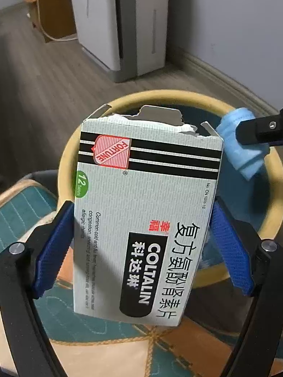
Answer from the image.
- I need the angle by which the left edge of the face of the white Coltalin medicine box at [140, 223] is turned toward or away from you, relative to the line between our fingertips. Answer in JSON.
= {"direction": "none", "degrees": 0}
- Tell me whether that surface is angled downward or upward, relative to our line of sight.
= down
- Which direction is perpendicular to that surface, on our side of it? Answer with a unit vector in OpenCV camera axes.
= [-0.01, 0.16, -0.99]
